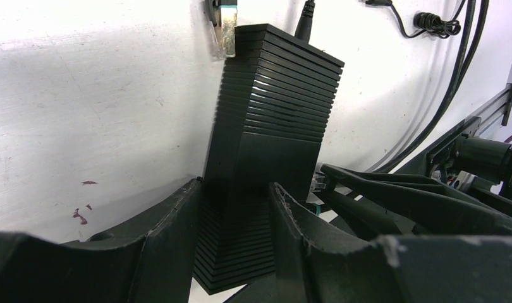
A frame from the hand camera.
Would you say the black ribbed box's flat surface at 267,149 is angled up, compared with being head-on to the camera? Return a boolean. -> False
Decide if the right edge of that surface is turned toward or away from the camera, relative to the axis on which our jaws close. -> Away
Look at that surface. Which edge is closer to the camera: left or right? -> Left
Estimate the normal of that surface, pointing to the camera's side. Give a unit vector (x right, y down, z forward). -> [0.59, 0.24, -0.77]
